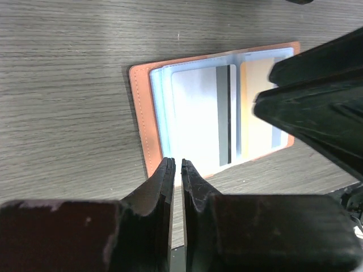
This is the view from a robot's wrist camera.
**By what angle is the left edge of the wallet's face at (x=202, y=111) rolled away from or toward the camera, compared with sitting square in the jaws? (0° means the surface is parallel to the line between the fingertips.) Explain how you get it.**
Normal (right, down, forward): [0.38, 0.31, -0.87]
Line between the fingertips: [1.00, 0.00, 0.01]
Result: 22 degrees toward

